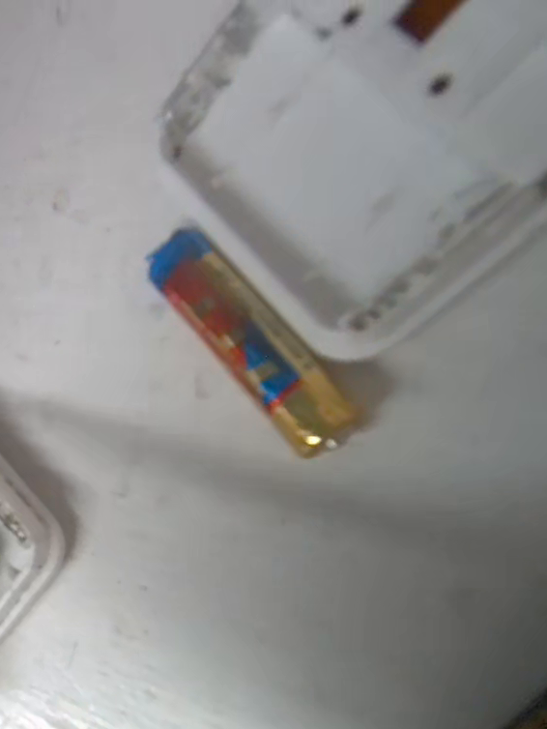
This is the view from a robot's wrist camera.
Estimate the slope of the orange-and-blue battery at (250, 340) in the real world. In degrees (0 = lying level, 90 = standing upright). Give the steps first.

Ends: upper (166, 239); lower (336, 446)
Axis, lower to upper (right, down, forward): (-0.60, -0.75, 0.27)
Up: (-0.31, -0.10, -0.95)
Result: 0°

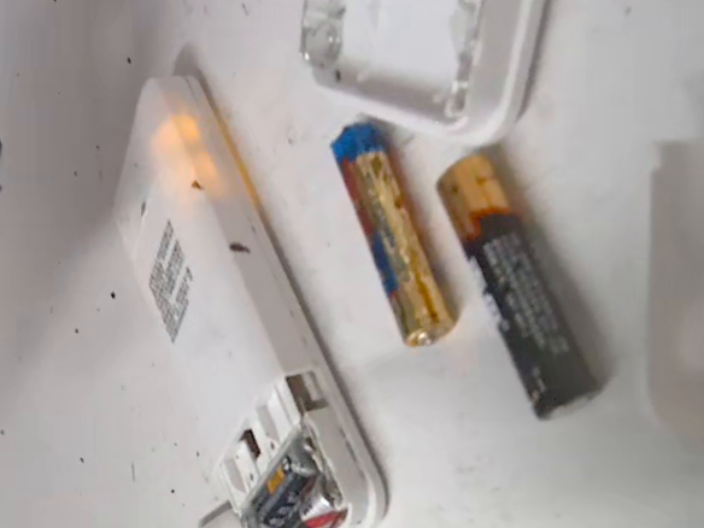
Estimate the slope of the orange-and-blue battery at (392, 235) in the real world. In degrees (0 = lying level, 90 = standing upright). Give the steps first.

Ends: upper (351, 124); lower (432, 341)
Axis, lower to upper (right, down, forward): (-0.35, -0.86, 0.36)
Up: (-0.81, 0.07, -0.59)
Result: 0°

